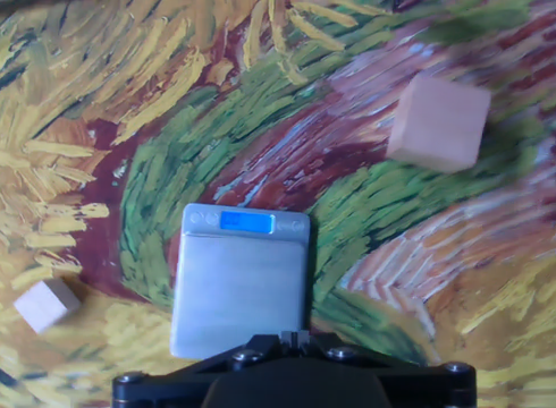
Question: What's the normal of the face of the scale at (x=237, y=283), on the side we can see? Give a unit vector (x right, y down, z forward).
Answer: (-0.04, -0.09, -1.00)

